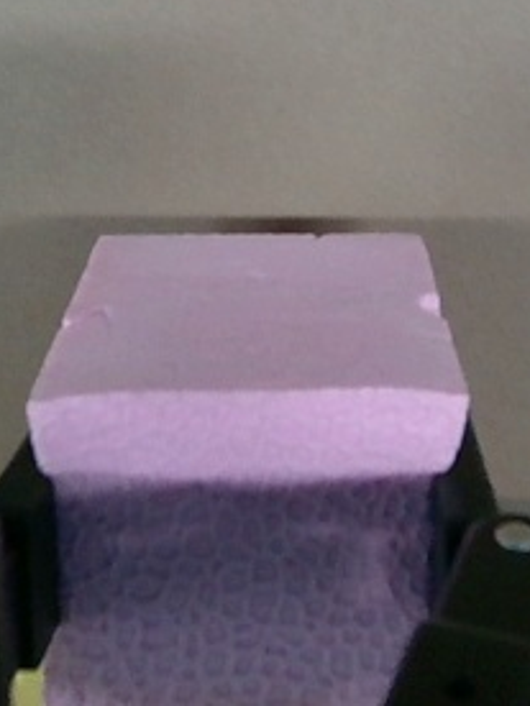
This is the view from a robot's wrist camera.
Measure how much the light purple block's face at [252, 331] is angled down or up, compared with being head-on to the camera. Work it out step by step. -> Normal (right, down, forward): x=0.00, y=-0.89, z=-0.46
Result: 64 deg up
